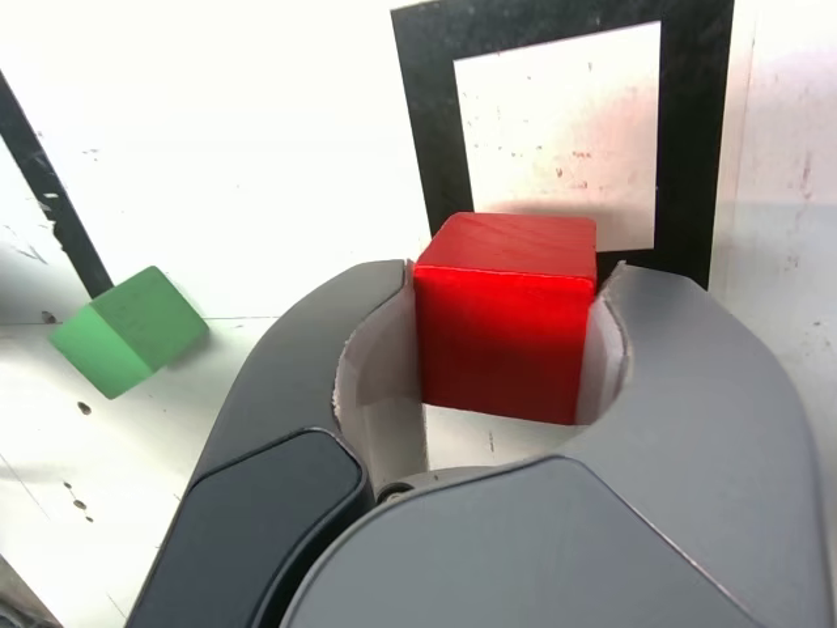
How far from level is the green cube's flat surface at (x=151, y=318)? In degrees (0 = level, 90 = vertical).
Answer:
90 degrees
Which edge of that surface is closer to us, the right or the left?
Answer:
Left
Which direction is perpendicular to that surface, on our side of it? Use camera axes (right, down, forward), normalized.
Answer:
[0.79, -0.39, -0.48]
